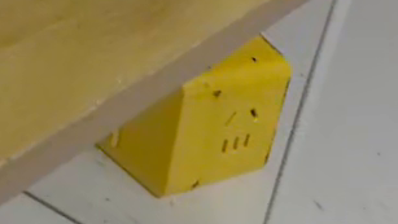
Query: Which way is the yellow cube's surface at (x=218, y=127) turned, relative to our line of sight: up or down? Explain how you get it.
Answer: Normal (right, down, forward): (0.62, 0.56, -0.55)
Result: down
